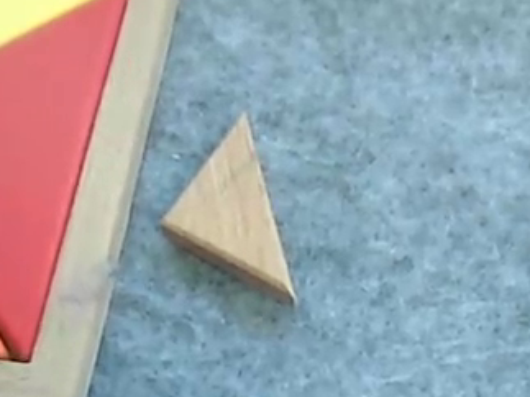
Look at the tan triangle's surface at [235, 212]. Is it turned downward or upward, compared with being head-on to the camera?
up
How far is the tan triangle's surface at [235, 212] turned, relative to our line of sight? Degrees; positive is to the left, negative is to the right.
4
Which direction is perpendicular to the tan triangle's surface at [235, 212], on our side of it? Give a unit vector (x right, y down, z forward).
x=-0.02, y=-0.49, z=-0.87
